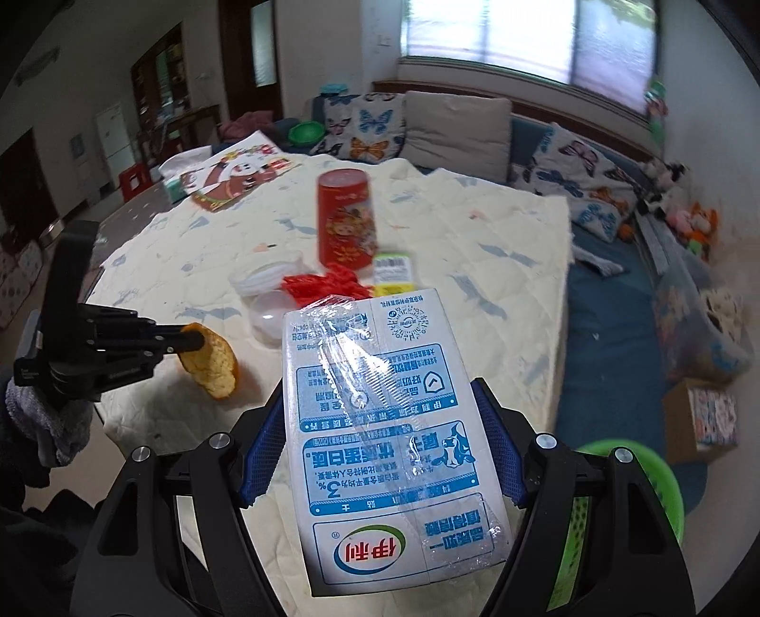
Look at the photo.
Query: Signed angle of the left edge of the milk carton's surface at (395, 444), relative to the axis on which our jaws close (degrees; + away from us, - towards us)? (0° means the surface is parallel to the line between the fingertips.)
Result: 1
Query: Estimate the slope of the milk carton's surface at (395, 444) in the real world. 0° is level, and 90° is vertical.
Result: 8°
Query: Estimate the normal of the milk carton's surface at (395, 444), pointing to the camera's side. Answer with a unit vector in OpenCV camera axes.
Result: x=-0.02, y=-0.56, z=-0.83
